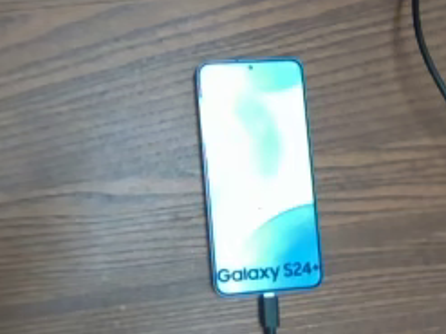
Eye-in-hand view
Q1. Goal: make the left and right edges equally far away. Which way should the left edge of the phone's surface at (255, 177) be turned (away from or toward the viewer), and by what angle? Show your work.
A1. Normal (right, down, forward): x=0.23, y=-0.10, z=-0.97
Result: turn it away from the viewer by 17°

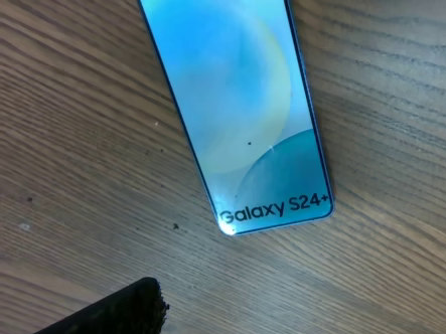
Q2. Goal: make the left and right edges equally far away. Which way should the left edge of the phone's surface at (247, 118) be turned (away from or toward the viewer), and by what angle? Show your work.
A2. Normal (right, down, forward): x=-0.27, y=0.31, z=-0.91
Result: turn it toward the viewer by 12°

